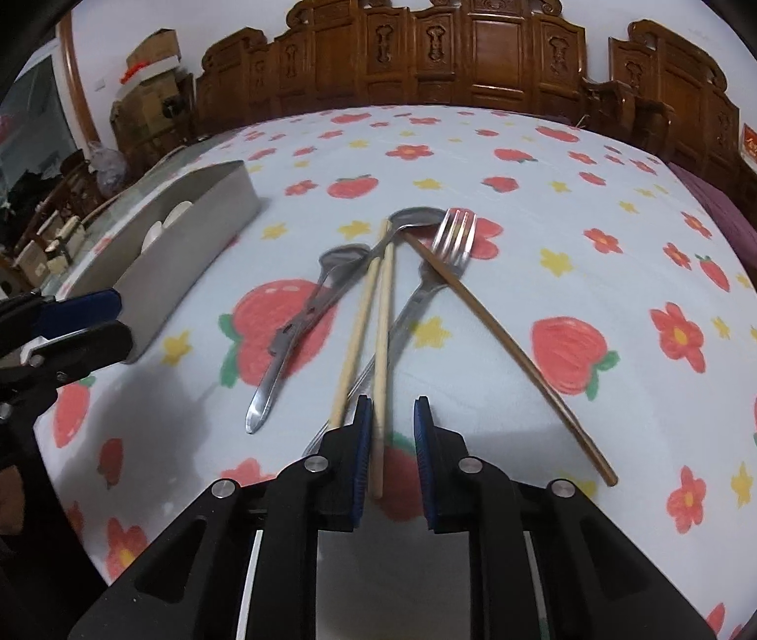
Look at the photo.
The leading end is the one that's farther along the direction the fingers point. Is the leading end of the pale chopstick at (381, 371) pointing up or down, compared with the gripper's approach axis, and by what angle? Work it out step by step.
Ends: upper (388, 243); lower (375, 498)
Axis, lower to upper (right, down, forward): (0.05, -0.78, 0.63)
Fingers: (0.04, -0.22, 0.98)
Result: 39 deg up.
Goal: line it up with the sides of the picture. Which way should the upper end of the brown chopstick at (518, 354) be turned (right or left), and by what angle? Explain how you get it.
Ends: upper (405, 232); lower (615, 485)
Result: Turn it 40 deg right.
